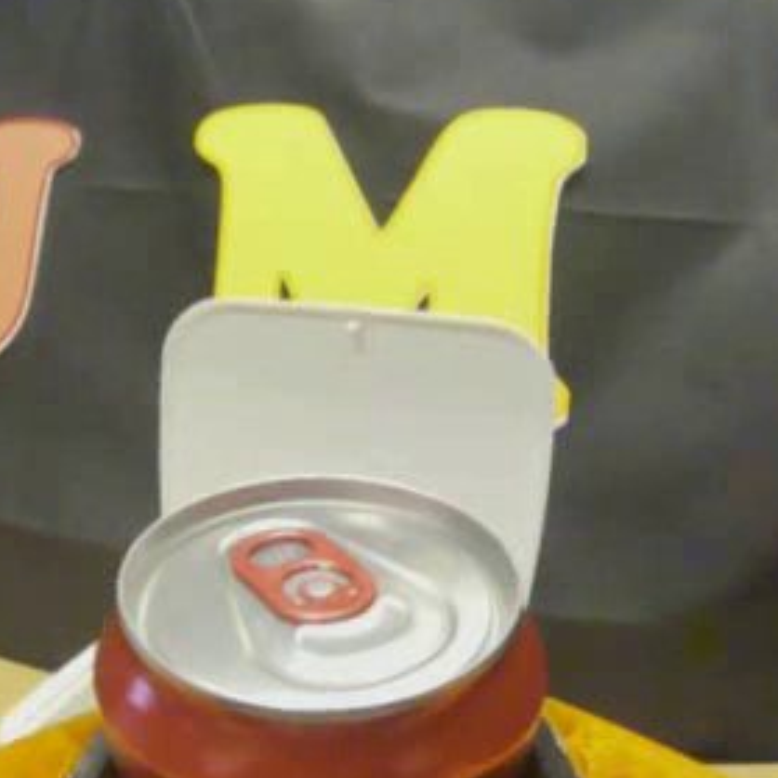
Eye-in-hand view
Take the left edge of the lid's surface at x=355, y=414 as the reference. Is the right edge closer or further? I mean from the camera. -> closer
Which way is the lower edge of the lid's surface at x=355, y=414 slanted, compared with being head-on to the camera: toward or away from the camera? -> away
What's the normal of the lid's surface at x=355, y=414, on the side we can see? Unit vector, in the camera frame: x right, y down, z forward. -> x=-0.20, y=0.25, z=-0.95
